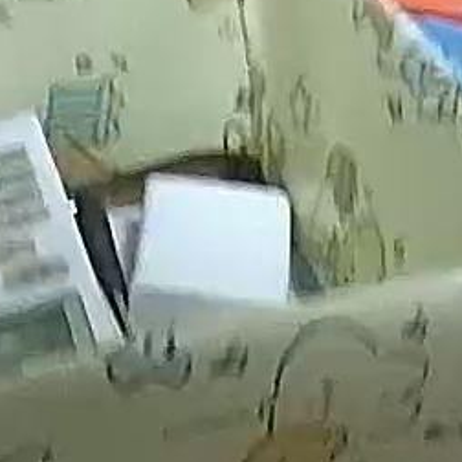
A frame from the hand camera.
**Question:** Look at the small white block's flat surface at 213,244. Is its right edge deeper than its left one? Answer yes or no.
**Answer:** yes

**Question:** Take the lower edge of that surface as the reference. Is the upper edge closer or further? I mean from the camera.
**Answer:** further

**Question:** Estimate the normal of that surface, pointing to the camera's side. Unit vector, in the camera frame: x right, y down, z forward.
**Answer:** (0.11, -0.76, -0.64)

